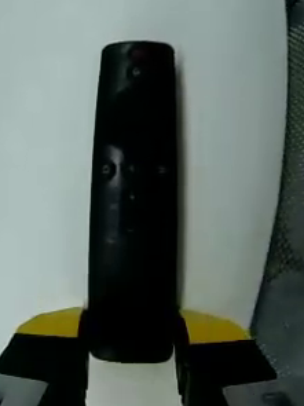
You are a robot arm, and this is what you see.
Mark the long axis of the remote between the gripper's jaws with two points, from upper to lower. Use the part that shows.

(141, 41) and (130, 363)

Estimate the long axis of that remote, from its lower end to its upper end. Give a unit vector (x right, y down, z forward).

x=0.03, y=-1.00, z=0.03

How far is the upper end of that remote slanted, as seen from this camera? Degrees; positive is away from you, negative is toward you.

2

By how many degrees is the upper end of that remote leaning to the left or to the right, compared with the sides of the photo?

To the right by 2 degrees.

